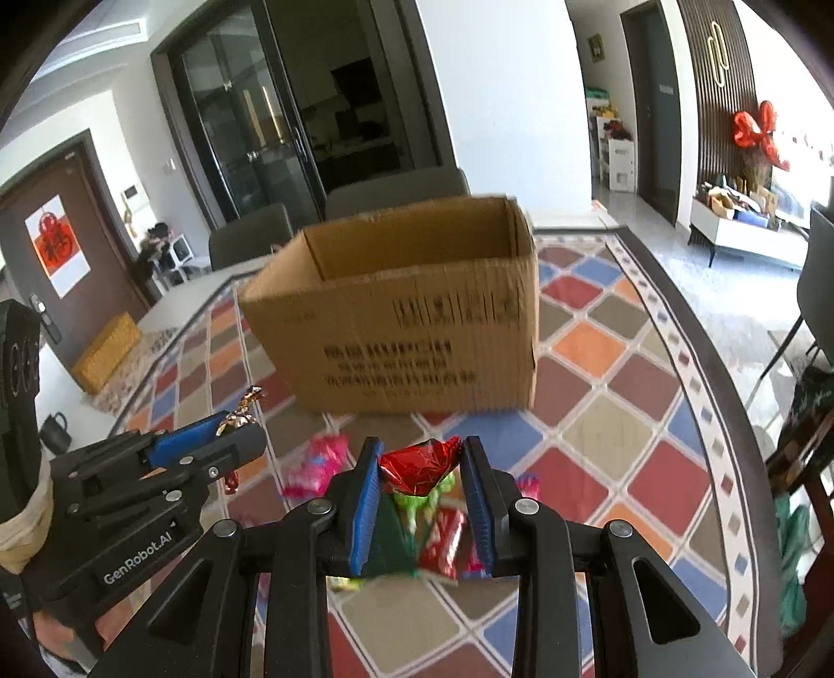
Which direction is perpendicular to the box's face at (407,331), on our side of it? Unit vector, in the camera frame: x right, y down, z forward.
x=-0.15, y=0.67, z=-0.73

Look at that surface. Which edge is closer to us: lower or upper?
upper

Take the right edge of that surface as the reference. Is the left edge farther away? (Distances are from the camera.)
yes

